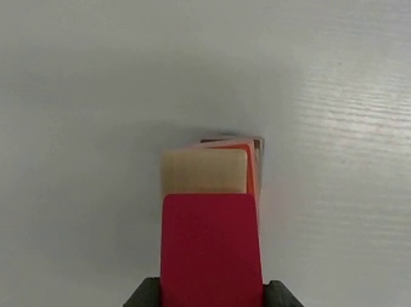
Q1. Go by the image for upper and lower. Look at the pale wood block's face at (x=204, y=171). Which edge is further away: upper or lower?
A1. Upper

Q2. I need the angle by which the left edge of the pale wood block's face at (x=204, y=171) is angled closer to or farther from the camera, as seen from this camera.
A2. Farther by 5 degrees

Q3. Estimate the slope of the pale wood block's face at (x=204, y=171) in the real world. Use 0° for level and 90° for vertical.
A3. 20 degrees

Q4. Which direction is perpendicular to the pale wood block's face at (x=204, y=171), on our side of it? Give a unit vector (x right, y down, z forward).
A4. [-0.09, -0.25, -0.96]

